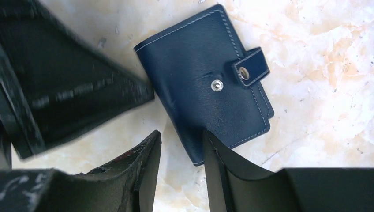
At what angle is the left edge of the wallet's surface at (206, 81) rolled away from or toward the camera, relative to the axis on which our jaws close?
3 degrees toward
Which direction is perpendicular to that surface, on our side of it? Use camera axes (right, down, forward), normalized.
[0.07, 0.10, -0.99]
